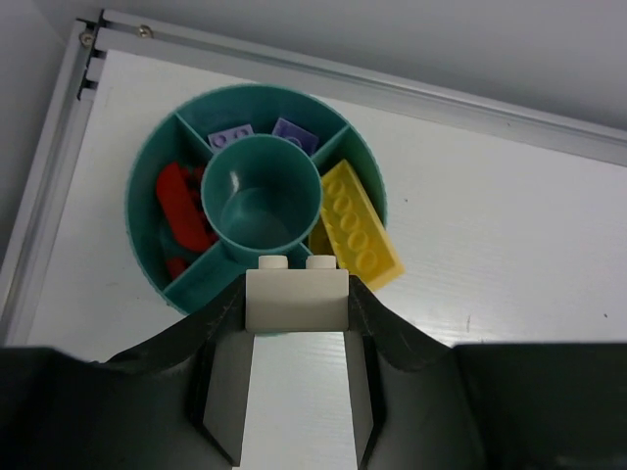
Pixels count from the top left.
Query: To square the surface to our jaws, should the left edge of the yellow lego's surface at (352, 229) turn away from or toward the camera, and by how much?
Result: turn it 31° toward the camera
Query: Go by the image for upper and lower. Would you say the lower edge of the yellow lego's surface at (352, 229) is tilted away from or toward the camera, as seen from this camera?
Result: toward
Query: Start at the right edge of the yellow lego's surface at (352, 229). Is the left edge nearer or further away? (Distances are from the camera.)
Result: further away
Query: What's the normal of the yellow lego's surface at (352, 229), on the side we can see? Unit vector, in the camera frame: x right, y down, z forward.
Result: x=-0.53, y=-0.51, z=-0.68
